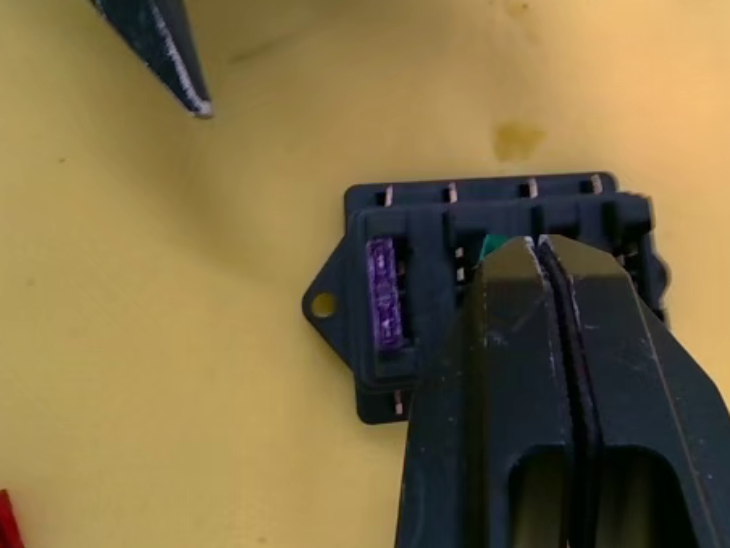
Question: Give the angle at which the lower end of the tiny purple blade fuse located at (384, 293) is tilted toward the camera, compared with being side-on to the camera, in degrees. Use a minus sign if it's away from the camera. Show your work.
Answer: Ends: lower (390, 350); upper (379, 238)
Axis, upper to lower (right, down, forward): (0.09, 0.99, -0.08)
Result: 2

